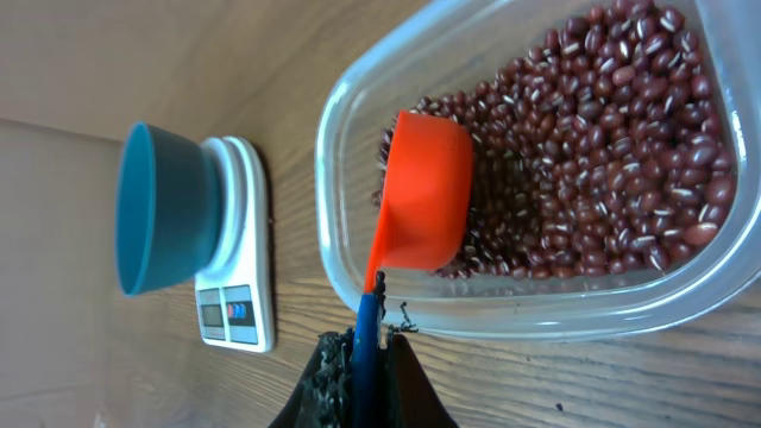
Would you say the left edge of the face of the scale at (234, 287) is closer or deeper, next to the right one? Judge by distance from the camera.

Deeper.

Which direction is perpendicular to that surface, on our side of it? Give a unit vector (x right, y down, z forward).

(-0.71, 0.06, -0.71)

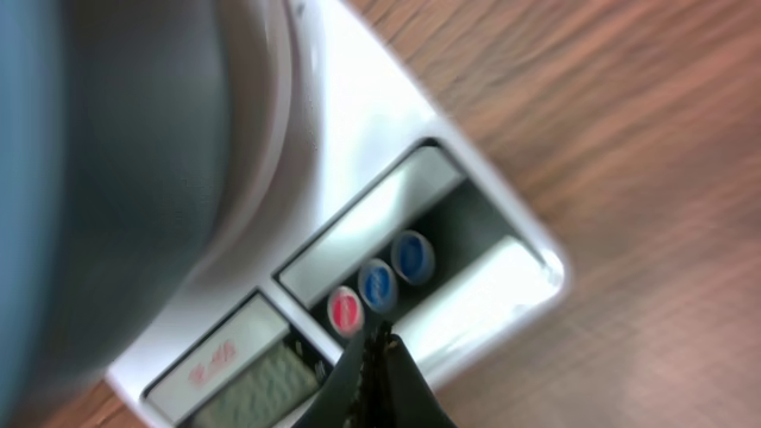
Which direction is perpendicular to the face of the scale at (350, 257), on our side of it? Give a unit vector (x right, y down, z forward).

(-0.13, 0.19, -0.97)

